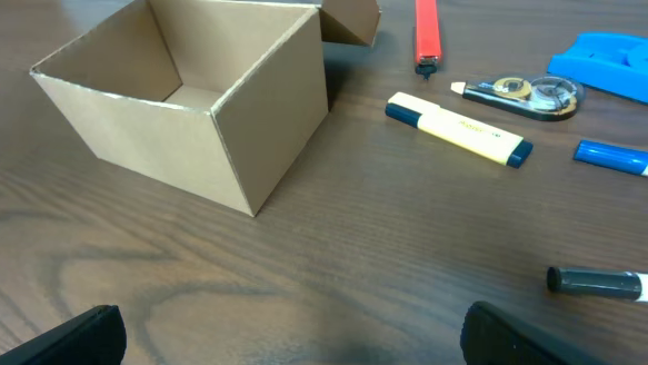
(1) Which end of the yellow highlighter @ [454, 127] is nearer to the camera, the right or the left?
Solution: The right end
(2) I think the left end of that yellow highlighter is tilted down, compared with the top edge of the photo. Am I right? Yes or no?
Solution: No
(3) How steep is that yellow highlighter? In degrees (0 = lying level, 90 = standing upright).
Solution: 1°
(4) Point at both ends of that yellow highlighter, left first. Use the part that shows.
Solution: [389, 100] and [527, 157]
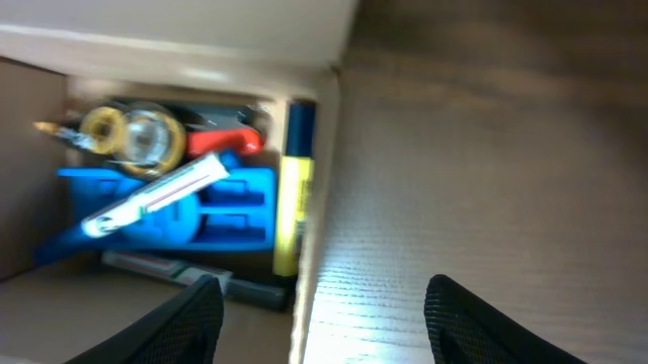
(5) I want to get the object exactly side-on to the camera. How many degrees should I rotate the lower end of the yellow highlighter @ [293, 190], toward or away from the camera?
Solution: Turn it 8° toward the camera
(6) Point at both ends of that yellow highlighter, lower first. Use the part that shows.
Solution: [284, 282] and [302, 99]
